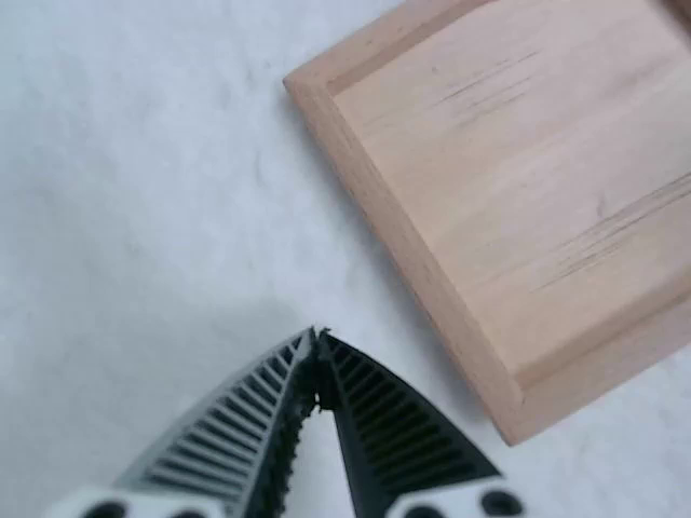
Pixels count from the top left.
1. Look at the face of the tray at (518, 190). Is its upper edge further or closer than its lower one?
further
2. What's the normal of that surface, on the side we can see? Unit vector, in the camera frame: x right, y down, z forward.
(-0.06, -0.15, -0.99)
